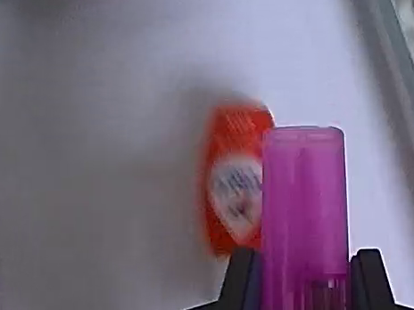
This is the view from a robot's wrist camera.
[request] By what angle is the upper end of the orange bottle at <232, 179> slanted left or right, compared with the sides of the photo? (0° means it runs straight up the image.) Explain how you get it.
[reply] Ends: upper <238, 101>; lower <227, 257>
Result: 4° right.
